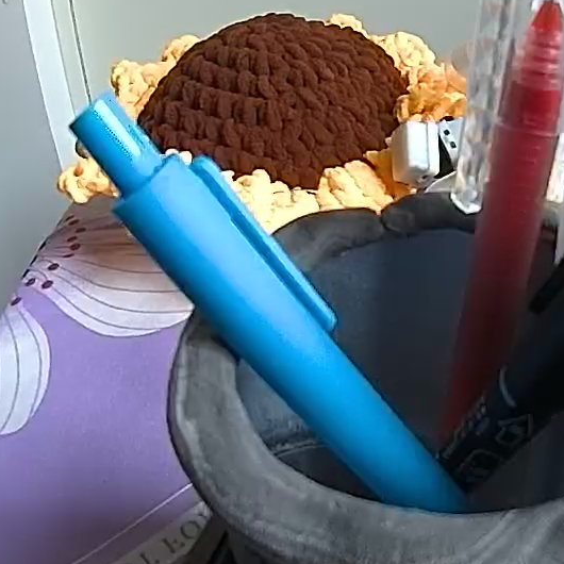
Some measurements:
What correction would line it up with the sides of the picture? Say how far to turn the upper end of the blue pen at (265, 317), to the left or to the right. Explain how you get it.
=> Ends: upper (95, 100); lower (448, 525)
Result: turn it right by 40°
